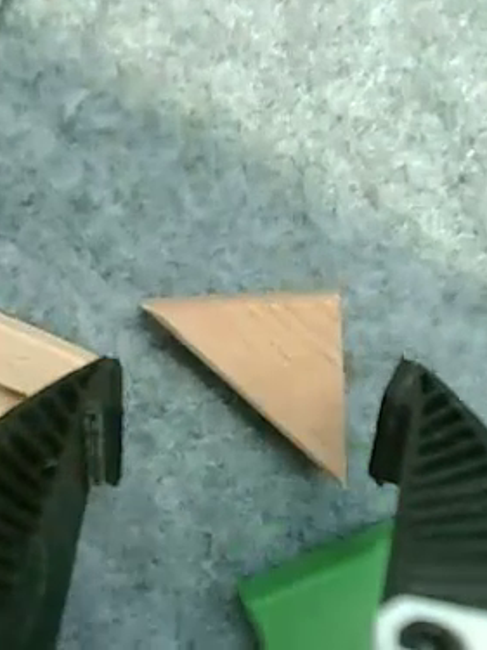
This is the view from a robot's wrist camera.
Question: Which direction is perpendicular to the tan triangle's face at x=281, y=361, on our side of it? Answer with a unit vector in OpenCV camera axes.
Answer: (0.12, 0.14, -0.98)

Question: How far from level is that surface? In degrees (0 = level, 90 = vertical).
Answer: 2°

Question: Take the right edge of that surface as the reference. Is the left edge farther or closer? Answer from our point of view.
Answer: Closer

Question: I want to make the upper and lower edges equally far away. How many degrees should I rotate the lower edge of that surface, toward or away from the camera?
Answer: Turn it toward the camera by 11°

